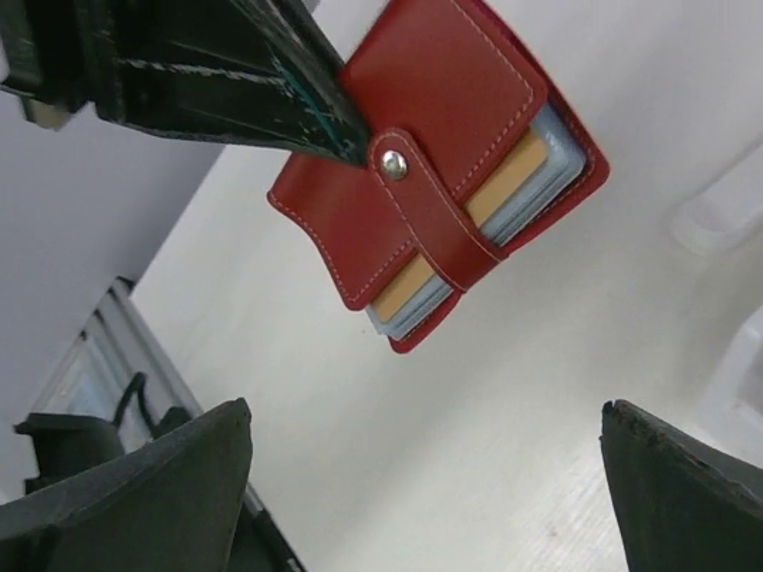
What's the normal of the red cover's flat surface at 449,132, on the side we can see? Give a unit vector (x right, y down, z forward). [-0.65, 0.20, -0.74]
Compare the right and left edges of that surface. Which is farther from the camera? left
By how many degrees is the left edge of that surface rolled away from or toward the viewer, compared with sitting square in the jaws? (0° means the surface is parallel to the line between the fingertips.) 36 degrees away
